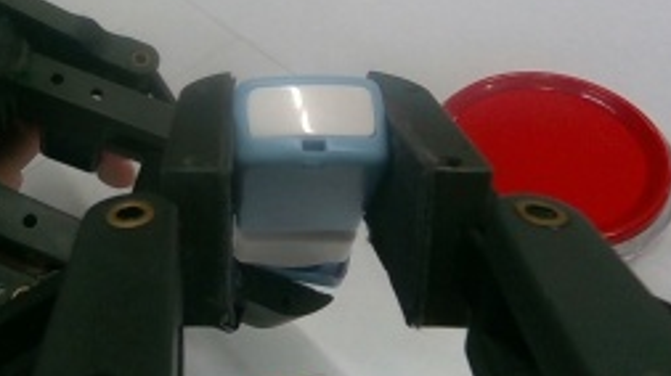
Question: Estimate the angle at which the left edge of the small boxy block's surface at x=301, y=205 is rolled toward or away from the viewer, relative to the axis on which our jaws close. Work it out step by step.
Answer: Normal (right, down, forward): (0.11, 0.82, -0.57)
Line between the fingertips: (0.99, -0.01, 0.15)
Result: Toward by 1°

